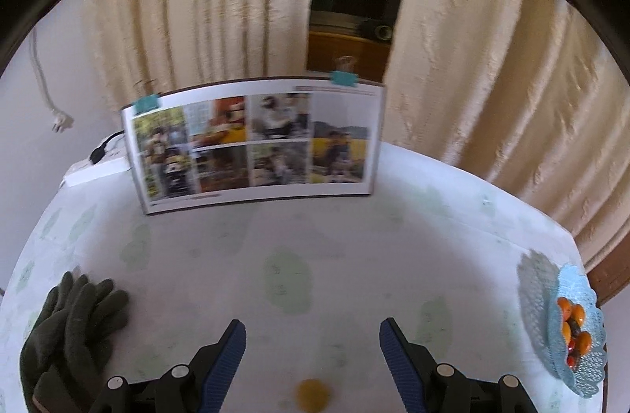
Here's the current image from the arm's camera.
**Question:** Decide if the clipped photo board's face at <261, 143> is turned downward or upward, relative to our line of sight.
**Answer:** Down.

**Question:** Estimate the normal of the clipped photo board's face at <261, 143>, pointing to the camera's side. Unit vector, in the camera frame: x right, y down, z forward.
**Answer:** [0.19, 0.47, -0.86]

